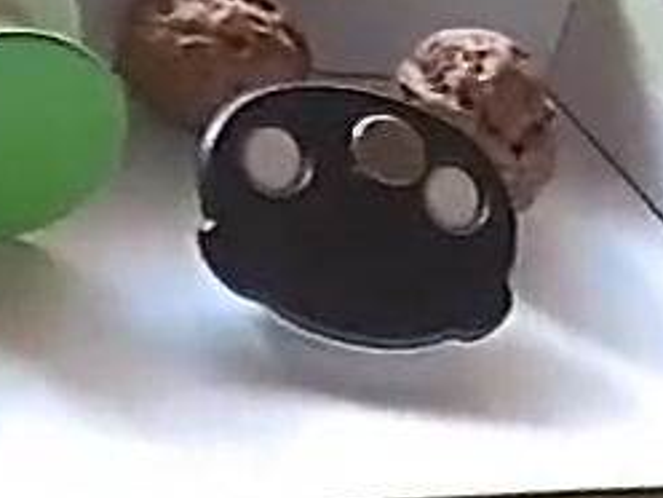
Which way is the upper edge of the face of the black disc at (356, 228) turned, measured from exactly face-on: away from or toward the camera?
Away
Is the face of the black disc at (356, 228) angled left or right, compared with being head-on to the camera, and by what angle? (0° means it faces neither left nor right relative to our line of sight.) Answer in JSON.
{"direction": "right", "degrees": 20}
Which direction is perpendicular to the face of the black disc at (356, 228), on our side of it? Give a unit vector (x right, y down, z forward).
[0.29, -0.43, -0.85]
